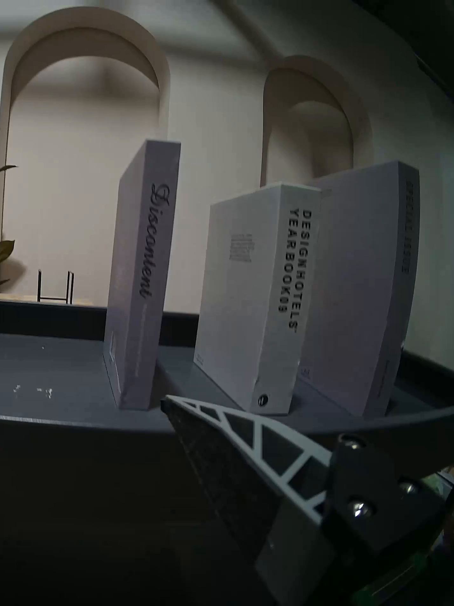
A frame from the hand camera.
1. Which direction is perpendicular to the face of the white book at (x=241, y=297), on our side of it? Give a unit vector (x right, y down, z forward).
[-0.88, -0.05, -0.47]
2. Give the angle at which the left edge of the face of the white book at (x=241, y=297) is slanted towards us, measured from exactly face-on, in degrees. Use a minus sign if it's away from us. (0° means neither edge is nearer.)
-60
